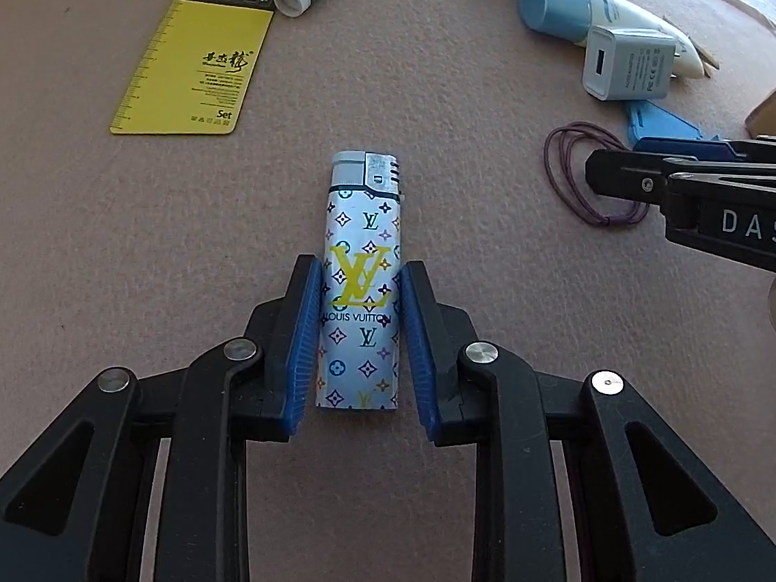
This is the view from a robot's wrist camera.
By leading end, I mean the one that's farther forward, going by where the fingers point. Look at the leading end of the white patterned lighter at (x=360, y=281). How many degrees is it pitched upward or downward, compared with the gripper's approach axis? Up by 45°
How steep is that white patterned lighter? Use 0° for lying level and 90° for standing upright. 1°
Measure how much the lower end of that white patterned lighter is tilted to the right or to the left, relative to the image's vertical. Left by 2°
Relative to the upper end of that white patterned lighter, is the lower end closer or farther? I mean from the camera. Closer
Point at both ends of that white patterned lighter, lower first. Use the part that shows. (x=356, y=409) and (x=364, y=151)
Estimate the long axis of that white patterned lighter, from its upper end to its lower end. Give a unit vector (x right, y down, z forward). (-0.01, 0.98, -0.21)
